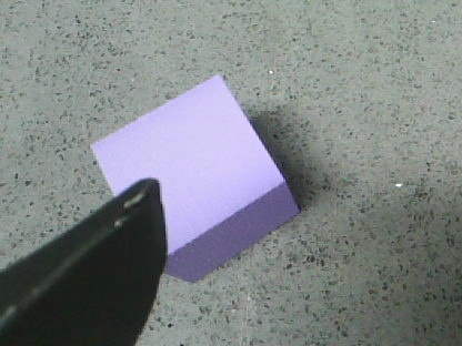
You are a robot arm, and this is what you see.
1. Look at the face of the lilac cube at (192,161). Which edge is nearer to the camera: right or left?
Right
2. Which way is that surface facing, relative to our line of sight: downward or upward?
Up
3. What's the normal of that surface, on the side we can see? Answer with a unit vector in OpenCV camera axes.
(-0.20, -0.27, -0.94)
